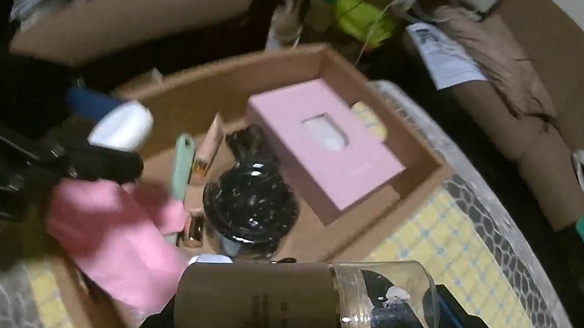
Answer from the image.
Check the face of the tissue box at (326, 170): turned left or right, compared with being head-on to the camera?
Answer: right
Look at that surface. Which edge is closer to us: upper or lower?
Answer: lower
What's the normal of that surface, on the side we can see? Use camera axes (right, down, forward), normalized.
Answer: x=0.21, y=-0.60, z=-0.77
